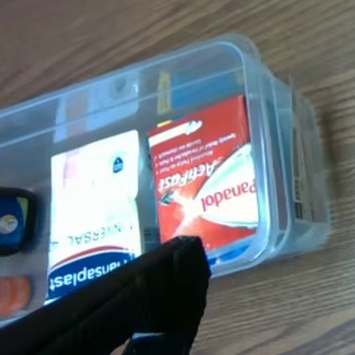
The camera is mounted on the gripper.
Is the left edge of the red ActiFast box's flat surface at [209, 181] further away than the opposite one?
yes
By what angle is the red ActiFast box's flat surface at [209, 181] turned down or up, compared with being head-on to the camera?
up by 7°
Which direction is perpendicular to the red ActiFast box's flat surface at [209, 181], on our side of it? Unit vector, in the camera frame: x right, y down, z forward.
(-0.60, -0.12, -0.79)
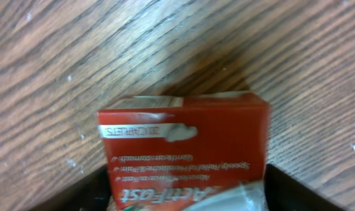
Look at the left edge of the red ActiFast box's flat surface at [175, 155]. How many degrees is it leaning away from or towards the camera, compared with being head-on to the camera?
away by 7°
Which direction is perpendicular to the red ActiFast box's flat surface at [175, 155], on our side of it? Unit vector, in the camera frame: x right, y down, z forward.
(-0.10, 0.27, -0.96)
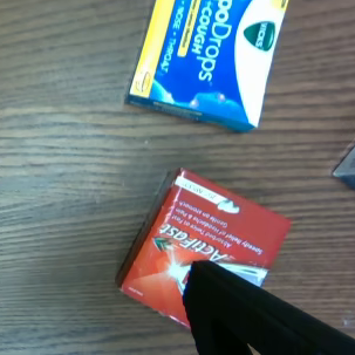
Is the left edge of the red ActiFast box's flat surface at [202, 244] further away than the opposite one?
no
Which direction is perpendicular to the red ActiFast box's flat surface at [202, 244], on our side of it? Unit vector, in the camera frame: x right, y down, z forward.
(0.20, -0.02, -0.98)
